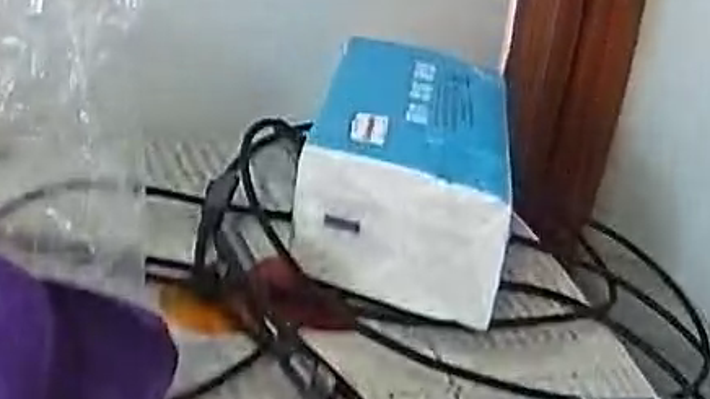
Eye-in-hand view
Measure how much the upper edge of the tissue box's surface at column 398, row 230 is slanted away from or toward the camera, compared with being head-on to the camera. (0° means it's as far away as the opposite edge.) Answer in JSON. {"direction": "toward", "degrees": 24}
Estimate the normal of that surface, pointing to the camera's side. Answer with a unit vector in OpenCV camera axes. x=-0.13, y=0.38, z=-0.91
